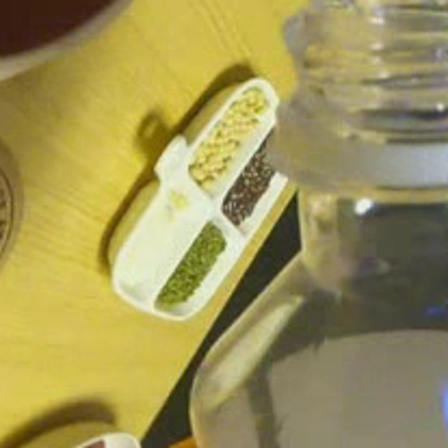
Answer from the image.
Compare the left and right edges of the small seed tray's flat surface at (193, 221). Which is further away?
The right edge
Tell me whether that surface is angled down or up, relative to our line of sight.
Down
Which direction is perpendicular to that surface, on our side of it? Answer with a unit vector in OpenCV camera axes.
(0.77, 0.35, -0.53)
